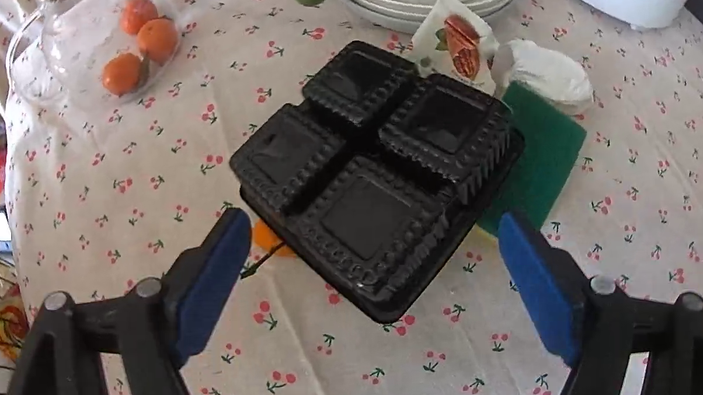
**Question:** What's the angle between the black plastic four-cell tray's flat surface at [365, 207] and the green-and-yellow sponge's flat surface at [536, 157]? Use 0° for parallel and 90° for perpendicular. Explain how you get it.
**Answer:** Normal (right, down, forward): (-0.15, -0.30, -0.94)
Other normal: (-0.07, -0.15, -0.99)
Result: 10°.

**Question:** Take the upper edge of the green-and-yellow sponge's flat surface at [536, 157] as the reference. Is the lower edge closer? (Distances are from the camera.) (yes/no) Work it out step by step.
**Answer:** Normal (right, down, forward): (-0.07, -0.15, -0.99)
Result: Yes.

